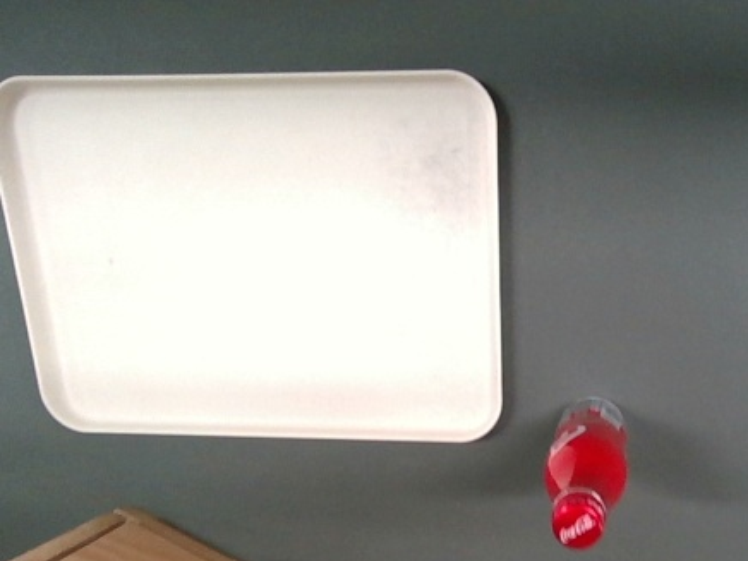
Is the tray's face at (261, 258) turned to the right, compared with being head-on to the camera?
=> no
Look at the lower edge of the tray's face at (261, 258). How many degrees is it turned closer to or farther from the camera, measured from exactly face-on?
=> 2° farther from the camera
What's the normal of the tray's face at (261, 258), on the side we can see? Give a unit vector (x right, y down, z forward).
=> [-0.33, 0.05, -0.94]
